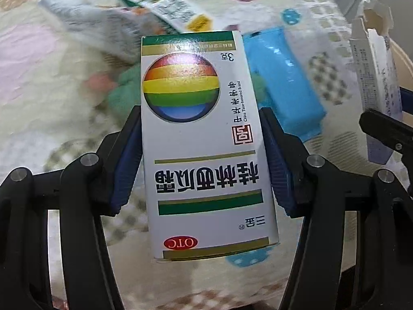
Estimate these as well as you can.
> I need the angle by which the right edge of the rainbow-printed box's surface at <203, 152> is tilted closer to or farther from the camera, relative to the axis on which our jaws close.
Farther from the camera by 3 degrees.
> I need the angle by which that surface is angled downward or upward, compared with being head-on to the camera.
Upward by 10 degrees.
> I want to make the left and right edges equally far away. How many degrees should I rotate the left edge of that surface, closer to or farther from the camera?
Turn it farther from the camera by 5 degrees.
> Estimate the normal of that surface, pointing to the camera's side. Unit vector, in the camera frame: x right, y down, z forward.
(0.09, -0.16, -0.98)
